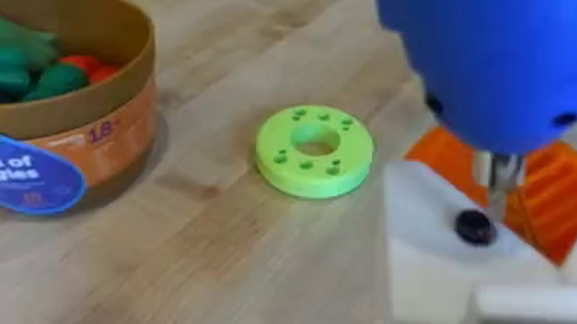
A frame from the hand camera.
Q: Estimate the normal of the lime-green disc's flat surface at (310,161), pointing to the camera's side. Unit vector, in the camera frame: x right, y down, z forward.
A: (0.01, -0.73, -0.68)
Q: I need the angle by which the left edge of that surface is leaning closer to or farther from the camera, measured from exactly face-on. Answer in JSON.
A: {"direction": "closer", "degrees": 3}
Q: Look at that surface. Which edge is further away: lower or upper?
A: the upper edge
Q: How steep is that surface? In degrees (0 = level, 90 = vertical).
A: 1°
